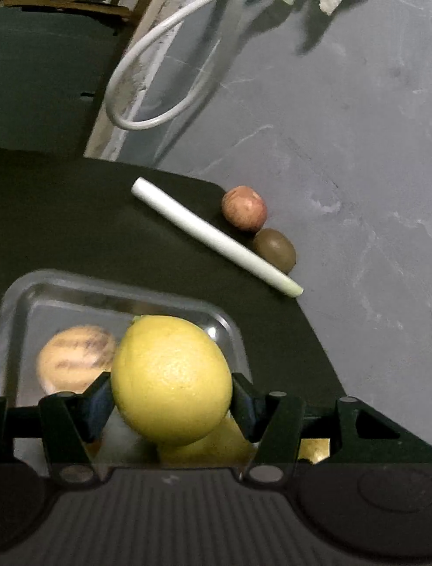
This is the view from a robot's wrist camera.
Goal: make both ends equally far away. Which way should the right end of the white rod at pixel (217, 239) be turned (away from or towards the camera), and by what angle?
turn it 7 degrees towards the camera
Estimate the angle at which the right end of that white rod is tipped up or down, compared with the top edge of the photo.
34 degrees down
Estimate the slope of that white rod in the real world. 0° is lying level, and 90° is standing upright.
0 degrees
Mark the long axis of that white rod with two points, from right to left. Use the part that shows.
(299, 296) and (132, 186)
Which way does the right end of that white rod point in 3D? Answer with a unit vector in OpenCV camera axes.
(0.82, 0.53, 0.19)
